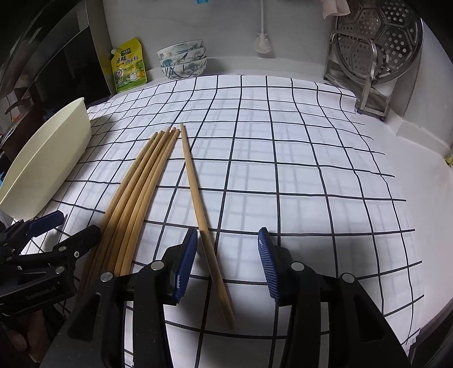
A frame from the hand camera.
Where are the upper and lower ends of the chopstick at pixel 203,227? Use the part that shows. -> 181,123 and 233,329
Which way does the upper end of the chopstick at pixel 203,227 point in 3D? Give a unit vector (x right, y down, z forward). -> x=-0.28, y=-0.74, z=0.62
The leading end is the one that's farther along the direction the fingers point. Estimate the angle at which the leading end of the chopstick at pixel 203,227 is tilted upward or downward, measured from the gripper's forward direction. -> 38° up
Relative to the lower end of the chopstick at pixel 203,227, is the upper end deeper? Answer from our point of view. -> yes
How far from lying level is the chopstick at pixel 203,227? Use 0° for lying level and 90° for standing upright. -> 0°
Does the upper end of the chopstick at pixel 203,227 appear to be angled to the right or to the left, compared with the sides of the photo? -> left
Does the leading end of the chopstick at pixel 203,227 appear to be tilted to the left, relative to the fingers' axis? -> yes
